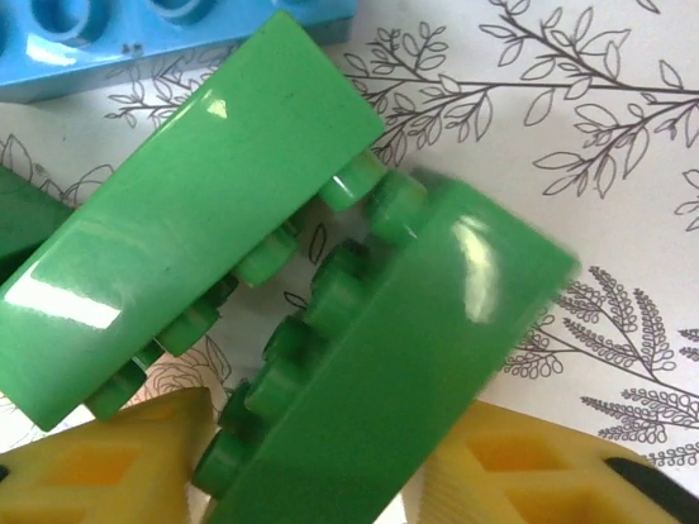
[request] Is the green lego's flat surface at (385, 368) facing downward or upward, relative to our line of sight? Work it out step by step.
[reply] Normal (right, down, forward): x=0.07, y=0.30, z=-0.95
Result: Down
